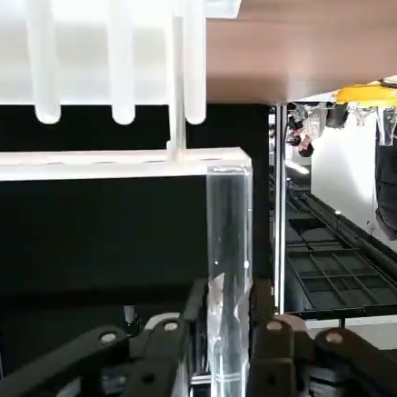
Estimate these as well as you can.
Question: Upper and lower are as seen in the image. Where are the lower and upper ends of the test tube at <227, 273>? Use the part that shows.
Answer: <227, 396> and <227, 166>

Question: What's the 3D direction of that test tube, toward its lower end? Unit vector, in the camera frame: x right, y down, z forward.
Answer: x=0.01, y=0.99, z=0.16

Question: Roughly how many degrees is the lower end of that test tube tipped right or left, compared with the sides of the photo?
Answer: 0 degrees

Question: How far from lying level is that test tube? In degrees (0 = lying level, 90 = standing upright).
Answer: 87 degrees

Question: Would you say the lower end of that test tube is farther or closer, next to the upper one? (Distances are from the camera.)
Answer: farther

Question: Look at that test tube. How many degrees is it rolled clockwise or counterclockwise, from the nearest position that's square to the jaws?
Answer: clockwise by 1 degree

